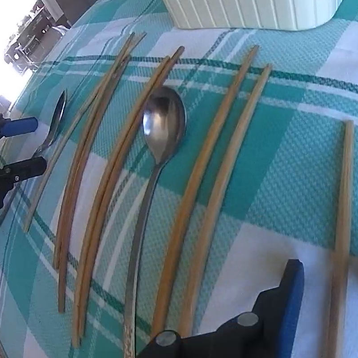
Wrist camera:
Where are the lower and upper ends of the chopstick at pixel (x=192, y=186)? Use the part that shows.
(x=157, y=337) and (x=256, y=45)
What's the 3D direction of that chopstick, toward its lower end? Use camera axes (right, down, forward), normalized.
[-0.35, 0.91, -0.22]
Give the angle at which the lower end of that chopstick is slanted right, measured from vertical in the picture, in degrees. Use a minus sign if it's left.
-19
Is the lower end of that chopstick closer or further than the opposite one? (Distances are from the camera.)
Closer.
